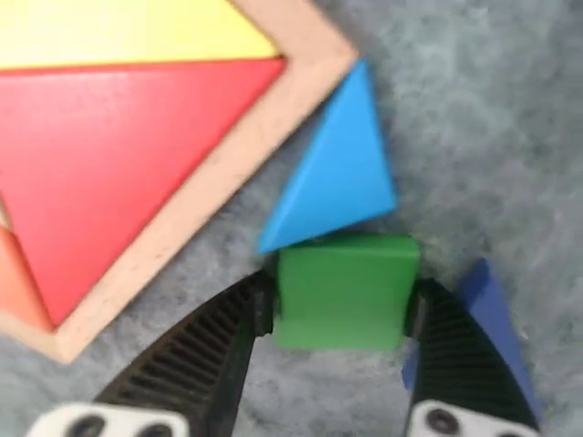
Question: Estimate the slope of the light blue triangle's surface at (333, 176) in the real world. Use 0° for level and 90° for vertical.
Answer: 3 deg

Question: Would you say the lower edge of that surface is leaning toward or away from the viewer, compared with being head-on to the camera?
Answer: away from the viewer

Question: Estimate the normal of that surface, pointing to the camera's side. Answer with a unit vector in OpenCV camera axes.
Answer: [-0.01, 0.50, -0.86]

